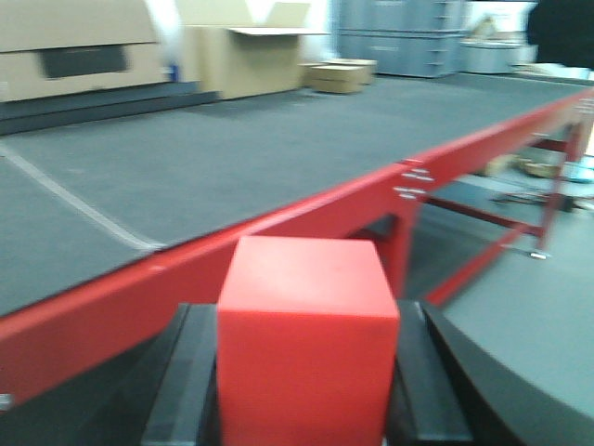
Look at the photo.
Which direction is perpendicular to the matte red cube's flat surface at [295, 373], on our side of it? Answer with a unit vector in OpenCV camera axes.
(0.07, 0.36, -0.93)
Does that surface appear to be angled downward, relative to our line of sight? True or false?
true
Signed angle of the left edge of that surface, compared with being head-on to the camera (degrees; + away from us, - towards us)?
-5
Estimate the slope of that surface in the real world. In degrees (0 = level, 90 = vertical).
86°
